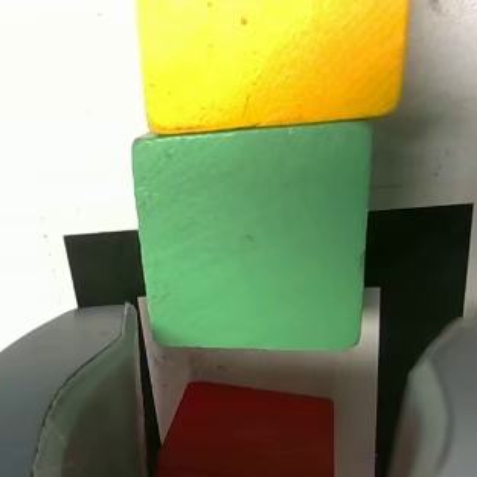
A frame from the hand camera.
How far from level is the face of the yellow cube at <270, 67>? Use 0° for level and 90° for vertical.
1 degree

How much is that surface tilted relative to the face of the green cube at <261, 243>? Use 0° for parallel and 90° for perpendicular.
1 degree

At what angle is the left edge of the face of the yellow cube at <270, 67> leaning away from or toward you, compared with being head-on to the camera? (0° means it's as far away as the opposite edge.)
away from me by 5 degrees

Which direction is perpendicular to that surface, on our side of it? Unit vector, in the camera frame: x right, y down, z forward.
(-0.13, 0.29, -0.95)

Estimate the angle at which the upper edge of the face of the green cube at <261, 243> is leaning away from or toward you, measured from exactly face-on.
toward me by 16 degrees

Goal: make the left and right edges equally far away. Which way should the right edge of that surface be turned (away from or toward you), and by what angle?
turn it away from me by 6 degrees

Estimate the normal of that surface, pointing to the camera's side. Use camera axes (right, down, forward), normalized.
(-0.13, 0.27, -0.95)

